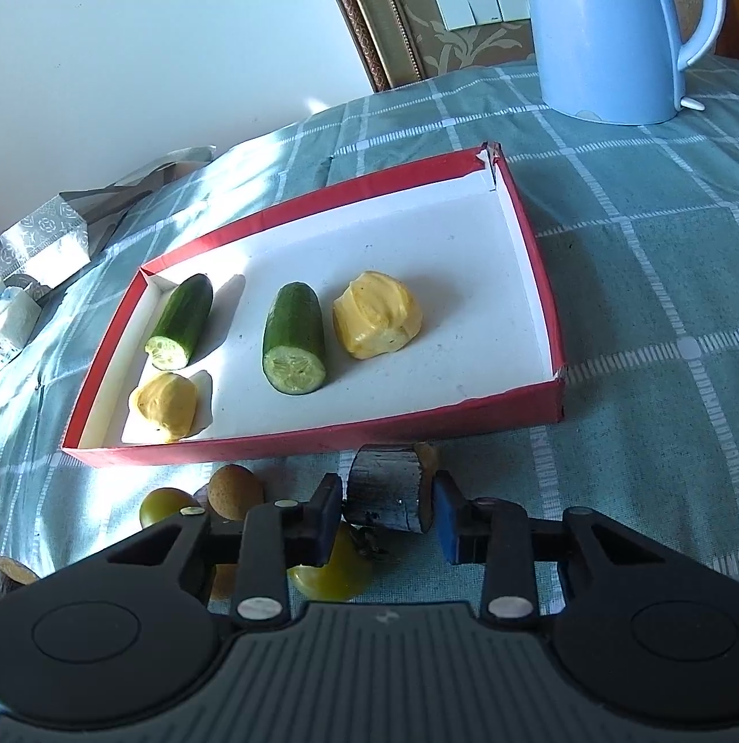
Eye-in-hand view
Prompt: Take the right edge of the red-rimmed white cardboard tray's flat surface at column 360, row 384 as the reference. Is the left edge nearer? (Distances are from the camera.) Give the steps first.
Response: Normal (right, down, forward): x=-0.34, y=-0.53, z=-0.78
Result: No.

